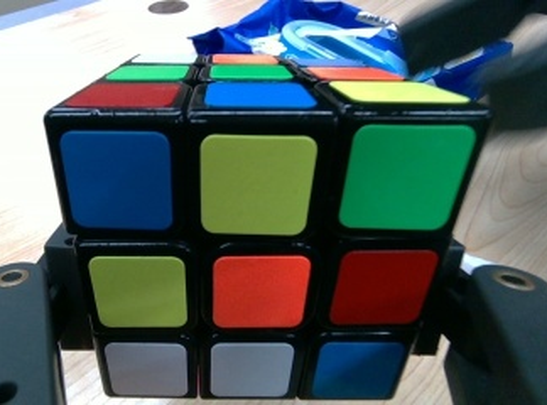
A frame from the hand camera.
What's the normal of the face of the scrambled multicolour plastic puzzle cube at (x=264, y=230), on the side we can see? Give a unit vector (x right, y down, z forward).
(0.14, 0.41, -0.90)
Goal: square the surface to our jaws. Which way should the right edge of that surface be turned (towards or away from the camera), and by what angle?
Turn it 3 degrees away from the camera
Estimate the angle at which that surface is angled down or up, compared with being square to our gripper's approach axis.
7 degrees down
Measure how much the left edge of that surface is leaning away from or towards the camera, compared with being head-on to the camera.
7 degrees towards
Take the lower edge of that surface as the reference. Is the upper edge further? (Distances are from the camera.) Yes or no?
No
